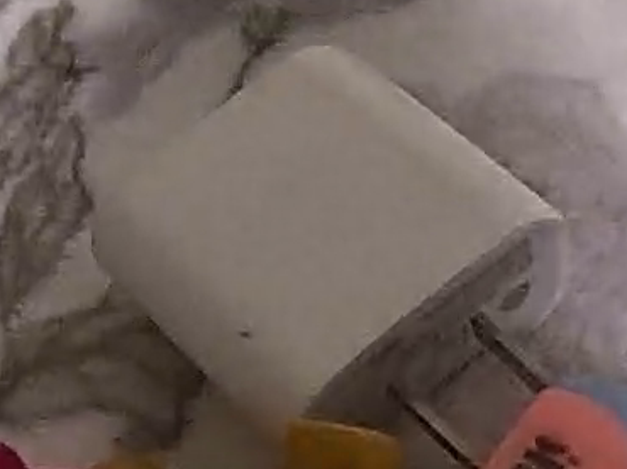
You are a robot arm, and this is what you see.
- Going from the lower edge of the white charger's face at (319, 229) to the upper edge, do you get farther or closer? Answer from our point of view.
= Farther
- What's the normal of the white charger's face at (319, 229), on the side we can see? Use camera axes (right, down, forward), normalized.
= (-0.24, -0.54, -0.81)
